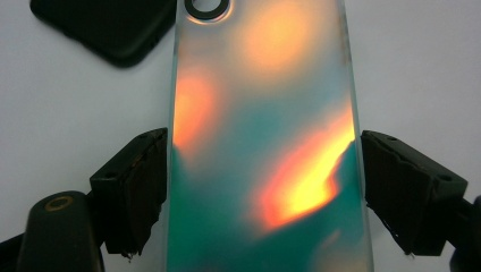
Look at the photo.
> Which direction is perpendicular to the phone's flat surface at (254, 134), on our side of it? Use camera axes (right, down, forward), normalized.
[-0.01, -0.22, -0.97]
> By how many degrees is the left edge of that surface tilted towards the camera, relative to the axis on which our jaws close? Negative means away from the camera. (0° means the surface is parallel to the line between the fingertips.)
-1
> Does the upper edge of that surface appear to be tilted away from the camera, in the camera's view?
yes
